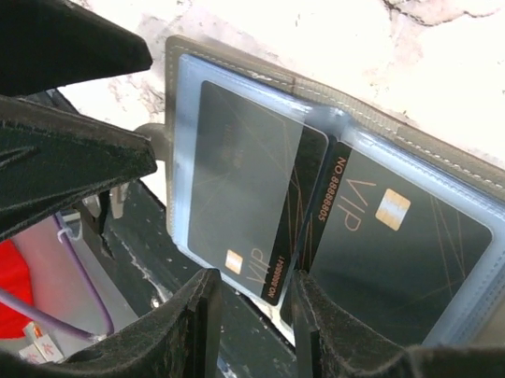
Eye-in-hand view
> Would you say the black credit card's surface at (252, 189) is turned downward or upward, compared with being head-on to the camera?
Downward.
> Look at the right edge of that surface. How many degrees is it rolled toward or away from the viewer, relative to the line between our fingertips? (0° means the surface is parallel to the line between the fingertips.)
Toward the viewer by 36 deg.
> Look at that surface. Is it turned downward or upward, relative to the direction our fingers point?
Upward.
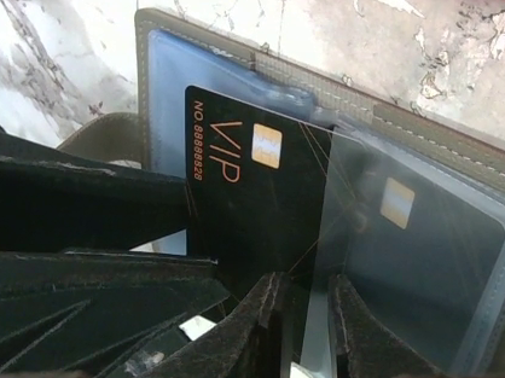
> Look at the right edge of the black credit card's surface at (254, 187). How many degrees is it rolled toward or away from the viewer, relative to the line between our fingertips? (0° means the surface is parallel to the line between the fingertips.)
Toward the viewer by 29 deg.
